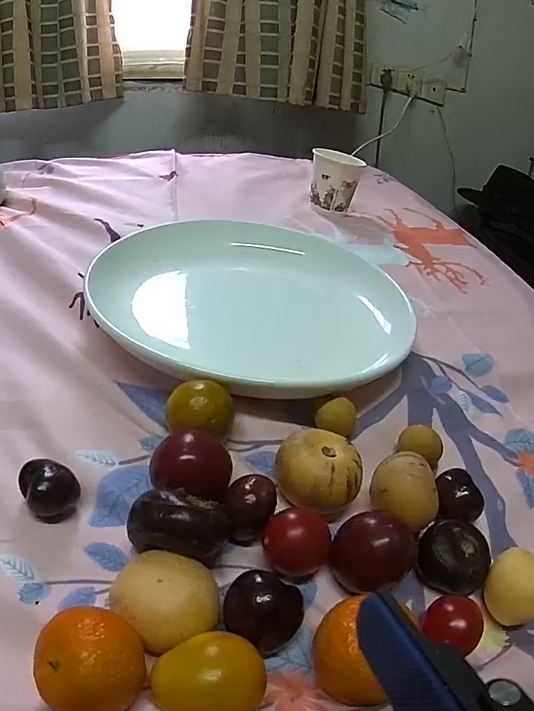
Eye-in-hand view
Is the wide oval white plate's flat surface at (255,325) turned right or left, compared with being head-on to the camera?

Right

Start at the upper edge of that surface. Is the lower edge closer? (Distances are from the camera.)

Yes

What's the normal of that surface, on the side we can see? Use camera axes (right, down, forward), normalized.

x=0.15, y=-0.79, z=-0.59

